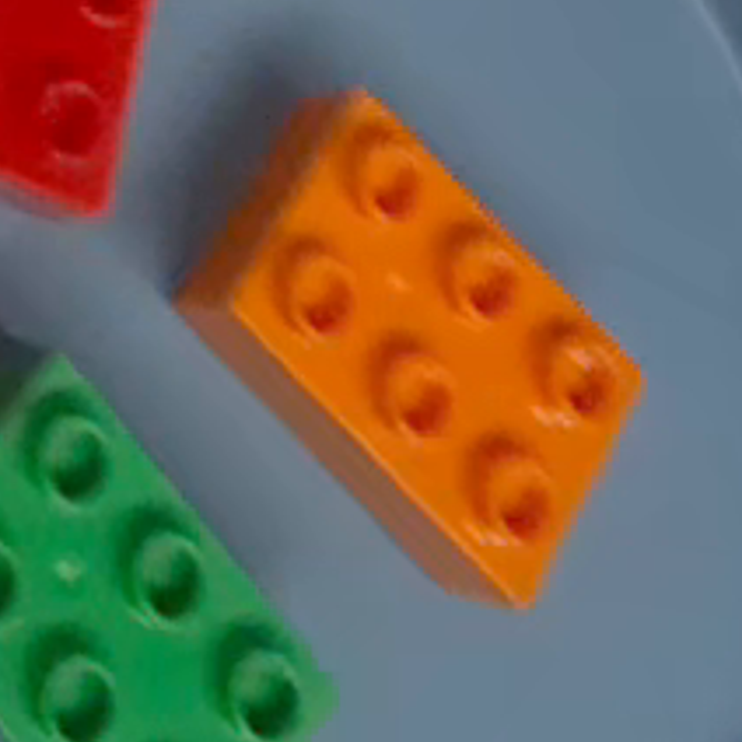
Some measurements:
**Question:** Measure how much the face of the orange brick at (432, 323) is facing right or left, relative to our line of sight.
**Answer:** 28 degrees right

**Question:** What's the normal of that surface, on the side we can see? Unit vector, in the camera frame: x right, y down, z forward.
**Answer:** (0.45, 0.03, -0.89)

